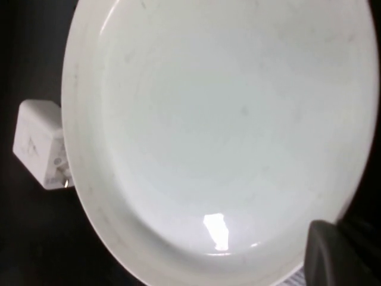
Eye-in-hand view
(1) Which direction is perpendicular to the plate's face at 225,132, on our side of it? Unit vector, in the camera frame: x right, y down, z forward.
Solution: x=-0.66, y=0.02, z=-0.75
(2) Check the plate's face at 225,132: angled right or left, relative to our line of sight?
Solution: left
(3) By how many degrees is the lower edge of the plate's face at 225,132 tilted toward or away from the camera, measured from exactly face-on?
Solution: 0°
